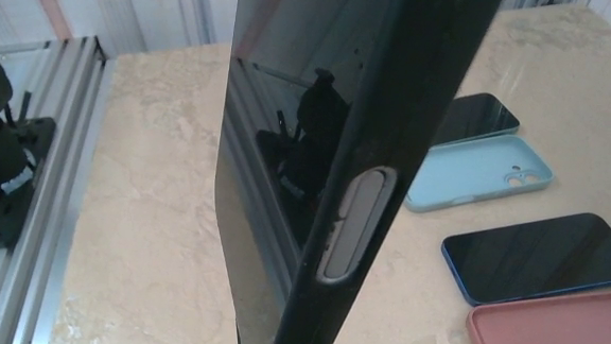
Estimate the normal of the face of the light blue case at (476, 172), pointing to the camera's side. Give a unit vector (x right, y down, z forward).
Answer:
[0.00, -0.70, -0.71]
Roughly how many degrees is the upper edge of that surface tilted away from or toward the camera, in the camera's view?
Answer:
46 deg away
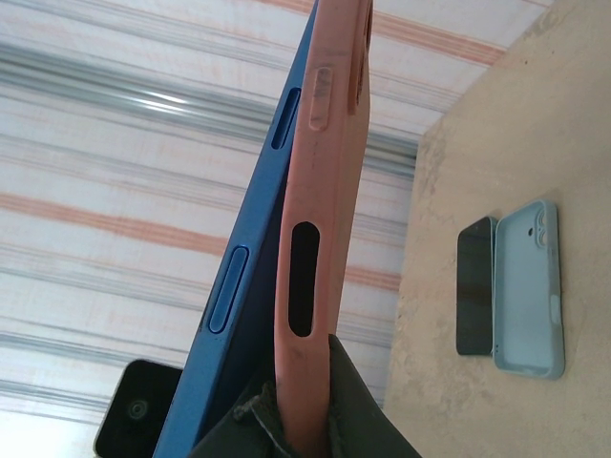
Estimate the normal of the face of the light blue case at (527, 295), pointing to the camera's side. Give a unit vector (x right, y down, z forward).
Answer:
[-0.97, -0.21, -0.08]
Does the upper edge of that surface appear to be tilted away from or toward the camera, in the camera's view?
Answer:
Away
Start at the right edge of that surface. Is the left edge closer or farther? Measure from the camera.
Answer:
Farther
